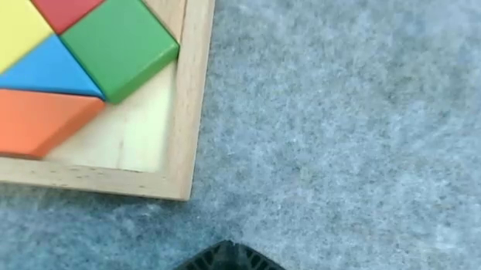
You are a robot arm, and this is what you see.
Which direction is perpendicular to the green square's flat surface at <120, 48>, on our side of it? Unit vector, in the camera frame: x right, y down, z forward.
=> x=-0.08, y=-0.27, z=-0.96
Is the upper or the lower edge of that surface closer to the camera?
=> lower
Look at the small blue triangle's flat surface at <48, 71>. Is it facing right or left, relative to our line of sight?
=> left
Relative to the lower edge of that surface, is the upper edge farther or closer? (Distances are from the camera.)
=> farther
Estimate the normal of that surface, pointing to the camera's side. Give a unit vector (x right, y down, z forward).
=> x=-0.09, y=-0.28, z=-0.96
